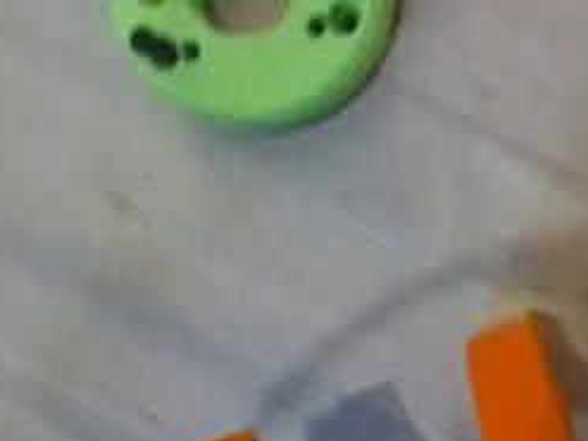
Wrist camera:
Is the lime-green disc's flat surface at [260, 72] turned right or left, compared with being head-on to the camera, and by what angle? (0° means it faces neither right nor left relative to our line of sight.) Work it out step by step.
Normal (right, down, forward): [-0.27, 0.00, -0.96]
Result: left by 18°
